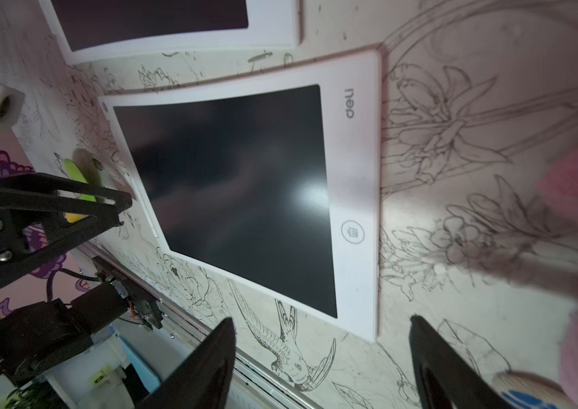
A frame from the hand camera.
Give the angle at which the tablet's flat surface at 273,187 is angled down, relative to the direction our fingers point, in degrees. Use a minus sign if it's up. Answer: 1
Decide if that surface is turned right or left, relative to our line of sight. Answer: Left
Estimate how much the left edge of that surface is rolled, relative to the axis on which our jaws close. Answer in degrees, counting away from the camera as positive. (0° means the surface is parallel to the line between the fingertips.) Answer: 28
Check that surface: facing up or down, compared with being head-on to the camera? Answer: Down
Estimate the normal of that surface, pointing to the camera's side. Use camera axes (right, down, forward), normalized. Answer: (-0.58, 0.41, -0.70)
